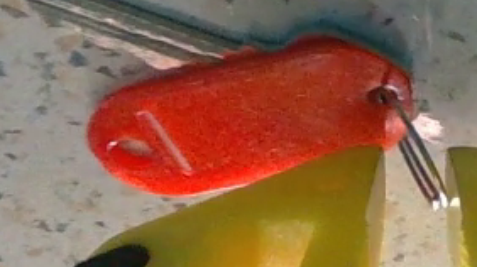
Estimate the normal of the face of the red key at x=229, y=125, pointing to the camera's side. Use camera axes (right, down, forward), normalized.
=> (-0.18, 0.66, -0.73)
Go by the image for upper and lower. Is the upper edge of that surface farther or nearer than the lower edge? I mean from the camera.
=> nearer
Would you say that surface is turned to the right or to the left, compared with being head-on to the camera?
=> to the left
